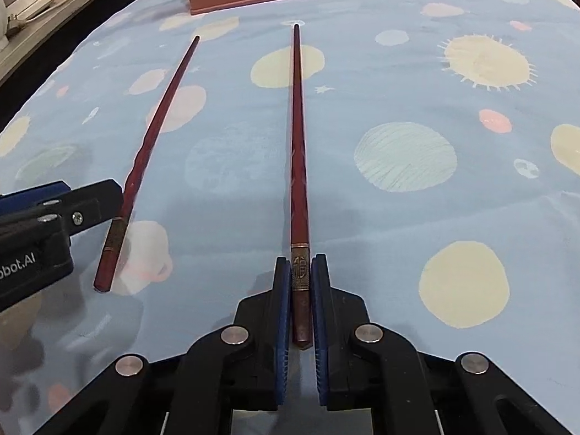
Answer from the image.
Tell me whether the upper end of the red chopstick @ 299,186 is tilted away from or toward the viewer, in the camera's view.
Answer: Away.
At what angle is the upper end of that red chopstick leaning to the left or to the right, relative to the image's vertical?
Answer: 1° left.
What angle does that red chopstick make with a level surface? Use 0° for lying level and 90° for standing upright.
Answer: 1°.
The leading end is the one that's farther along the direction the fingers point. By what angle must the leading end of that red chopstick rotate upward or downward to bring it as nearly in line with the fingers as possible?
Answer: Turn it 34° down.
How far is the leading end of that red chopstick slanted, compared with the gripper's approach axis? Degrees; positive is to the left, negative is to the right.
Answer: 2
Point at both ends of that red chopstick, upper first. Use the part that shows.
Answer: 296,24 and 302,348
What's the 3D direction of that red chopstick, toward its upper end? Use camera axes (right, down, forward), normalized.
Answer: (0.00, -0.82, 0.58)
